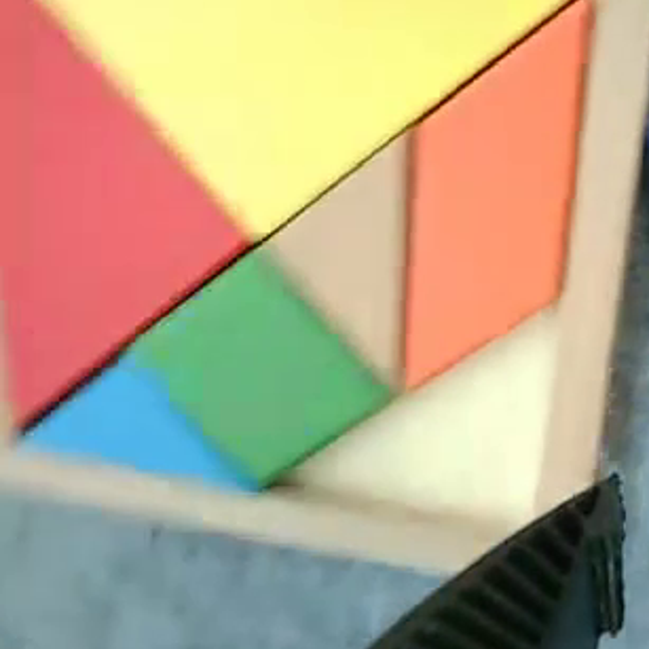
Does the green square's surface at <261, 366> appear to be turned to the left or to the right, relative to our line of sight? To the left
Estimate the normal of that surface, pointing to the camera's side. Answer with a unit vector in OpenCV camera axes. x=-0.42, y=0.35, z=-0.84
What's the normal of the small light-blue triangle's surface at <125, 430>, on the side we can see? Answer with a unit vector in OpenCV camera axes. x=-0.42, y=0.36, z=-0.84
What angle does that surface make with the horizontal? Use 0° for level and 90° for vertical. 1°
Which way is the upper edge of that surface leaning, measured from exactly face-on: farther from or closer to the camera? Closer to the camera
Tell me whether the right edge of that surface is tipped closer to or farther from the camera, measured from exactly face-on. Closer to the camera
